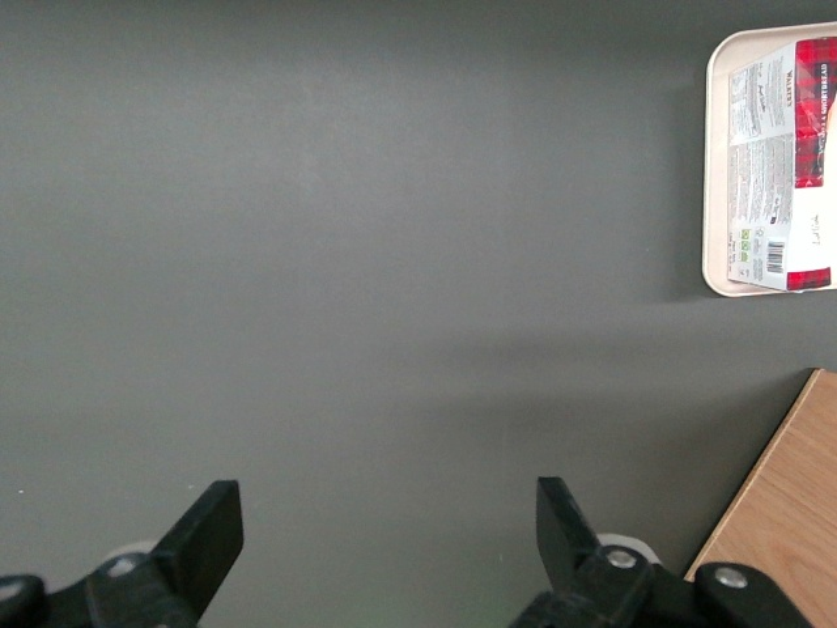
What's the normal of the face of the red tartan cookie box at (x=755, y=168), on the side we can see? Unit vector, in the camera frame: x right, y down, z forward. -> x=-0.99, y=0.10, z=0.06
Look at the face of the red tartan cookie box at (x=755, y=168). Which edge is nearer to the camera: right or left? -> the right edge
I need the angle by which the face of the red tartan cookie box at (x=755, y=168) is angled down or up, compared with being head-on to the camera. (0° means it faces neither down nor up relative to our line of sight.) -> down by 4°
